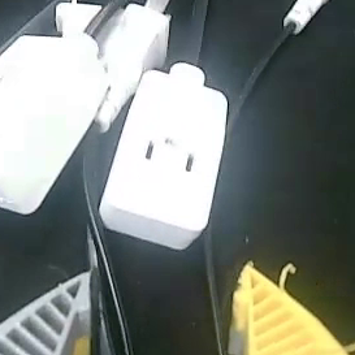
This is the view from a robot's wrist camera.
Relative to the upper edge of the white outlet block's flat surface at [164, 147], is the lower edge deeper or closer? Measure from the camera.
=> Closer
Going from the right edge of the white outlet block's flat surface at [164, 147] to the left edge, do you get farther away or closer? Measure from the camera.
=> Closer
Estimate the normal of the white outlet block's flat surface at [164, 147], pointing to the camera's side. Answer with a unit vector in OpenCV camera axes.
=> [0.22, -0.41, -0.88]
